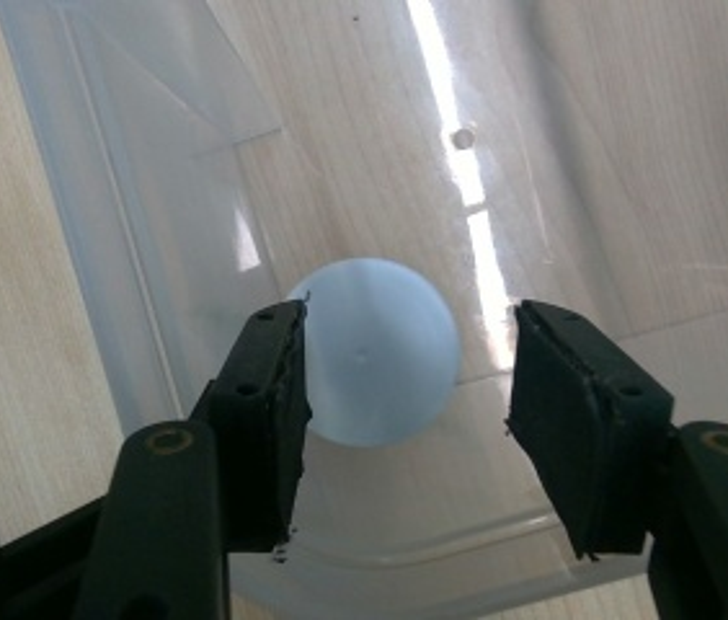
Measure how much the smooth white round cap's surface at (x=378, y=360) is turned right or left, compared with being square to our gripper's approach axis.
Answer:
1 degree right
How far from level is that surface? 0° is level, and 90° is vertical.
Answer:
2 degrees
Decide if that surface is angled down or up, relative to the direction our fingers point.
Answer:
up
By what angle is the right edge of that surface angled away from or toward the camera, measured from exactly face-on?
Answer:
2 degrees away
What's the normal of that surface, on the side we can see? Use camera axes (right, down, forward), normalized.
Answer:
[0.02, 0.07, -1.00]
